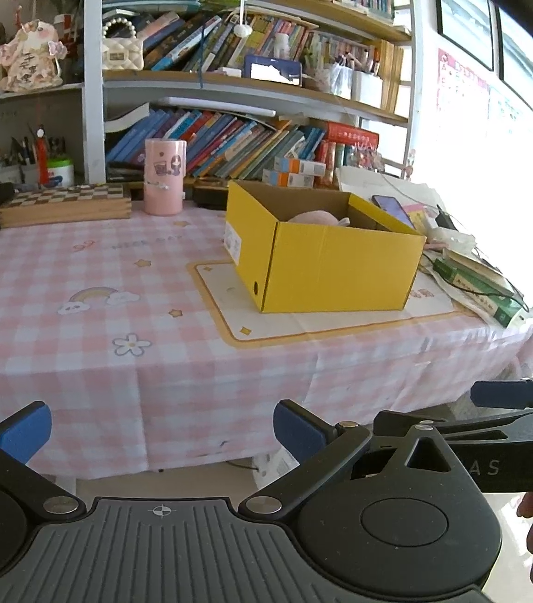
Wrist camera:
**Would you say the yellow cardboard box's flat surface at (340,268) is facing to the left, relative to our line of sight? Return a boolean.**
False

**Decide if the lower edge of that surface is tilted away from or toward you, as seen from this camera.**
Away

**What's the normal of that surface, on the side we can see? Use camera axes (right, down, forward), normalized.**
[0.30, 0.53, -0.79]

